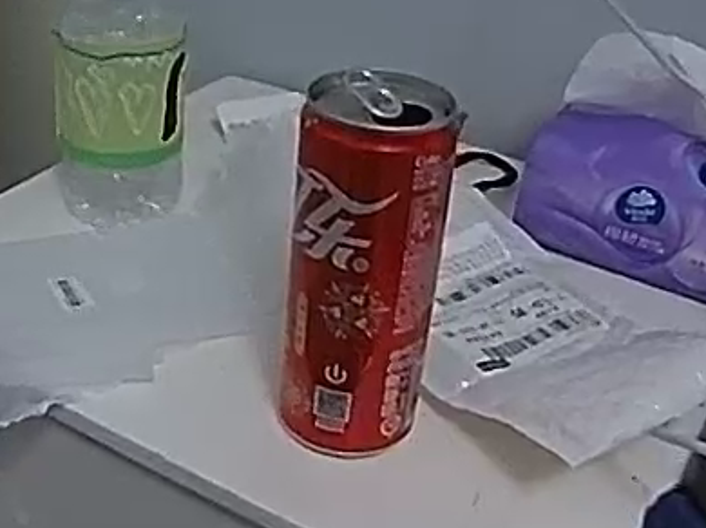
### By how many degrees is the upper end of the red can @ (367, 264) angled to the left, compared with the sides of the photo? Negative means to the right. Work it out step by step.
Ends: upper (384, 70); lower (346, 459)
Result: -6

